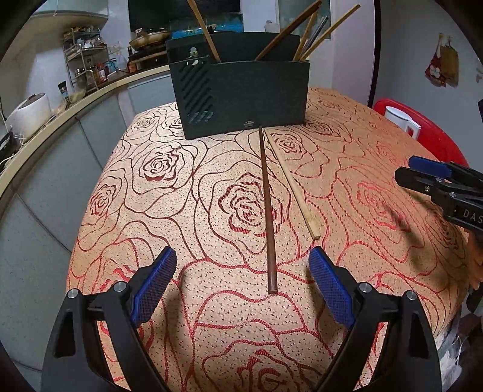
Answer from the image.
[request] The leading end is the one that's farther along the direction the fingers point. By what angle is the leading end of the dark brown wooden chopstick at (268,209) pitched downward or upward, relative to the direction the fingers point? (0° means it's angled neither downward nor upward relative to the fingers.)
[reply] up by 31 degrees
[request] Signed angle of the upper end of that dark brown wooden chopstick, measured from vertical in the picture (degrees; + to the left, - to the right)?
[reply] 5
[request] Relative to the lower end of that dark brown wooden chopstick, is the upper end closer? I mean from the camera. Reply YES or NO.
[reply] NO
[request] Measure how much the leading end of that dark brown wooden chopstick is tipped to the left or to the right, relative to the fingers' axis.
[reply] right by 3 degrees
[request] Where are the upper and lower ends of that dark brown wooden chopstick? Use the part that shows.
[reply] (259,126) and (273,293)
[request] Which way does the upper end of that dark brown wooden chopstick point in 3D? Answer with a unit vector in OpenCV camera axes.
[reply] x=0.03, y=-0.71, z=0.70
